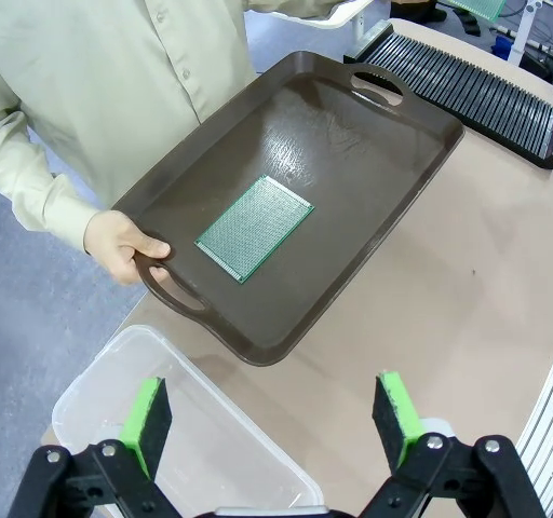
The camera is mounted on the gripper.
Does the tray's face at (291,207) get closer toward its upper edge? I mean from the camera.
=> No.
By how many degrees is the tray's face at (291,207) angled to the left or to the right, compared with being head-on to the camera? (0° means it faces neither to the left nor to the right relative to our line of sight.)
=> 10 degrees left.
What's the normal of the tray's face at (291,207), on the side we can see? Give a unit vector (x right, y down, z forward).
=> [-0.17, -0.40, -0.90]
